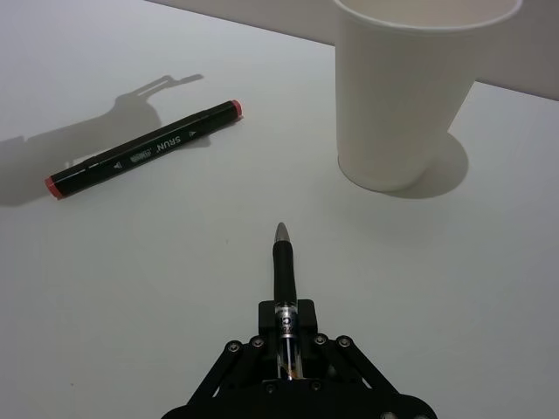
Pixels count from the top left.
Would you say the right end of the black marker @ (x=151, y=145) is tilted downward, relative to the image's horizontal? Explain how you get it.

Ends: right (x=240, y=105); left (x=49, y=191)
Result: no

